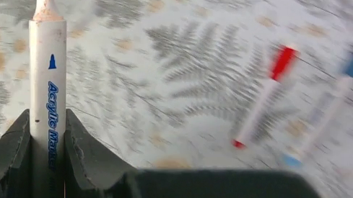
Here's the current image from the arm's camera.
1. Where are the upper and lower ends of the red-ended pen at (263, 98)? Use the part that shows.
(292, 45) and (236, 147)
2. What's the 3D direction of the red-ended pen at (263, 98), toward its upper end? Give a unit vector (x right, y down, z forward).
[0.47, -0.86, 0.19]
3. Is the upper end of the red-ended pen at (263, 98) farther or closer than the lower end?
Farther
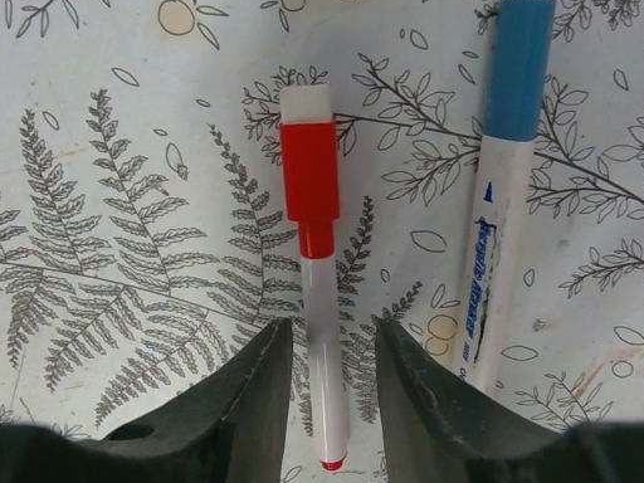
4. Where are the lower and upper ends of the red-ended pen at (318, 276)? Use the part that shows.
(333, 470) and (303, 85)
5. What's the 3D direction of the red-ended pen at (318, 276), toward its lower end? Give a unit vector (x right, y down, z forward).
[0.06, 0.92, 0.39]
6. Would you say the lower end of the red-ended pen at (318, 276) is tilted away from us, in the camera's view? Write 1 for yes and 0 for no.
1
